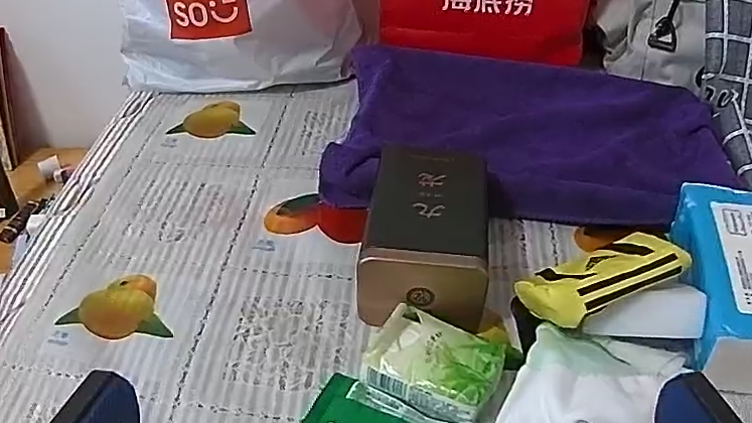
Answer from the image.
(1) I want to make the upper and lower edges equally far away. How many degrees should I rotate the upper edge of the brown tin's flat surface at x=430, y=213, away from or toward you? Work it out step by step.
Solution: Normal (right, down, forward): [-0.01, -0.75, -0.66]
Result: turn it 49 degrees toward me
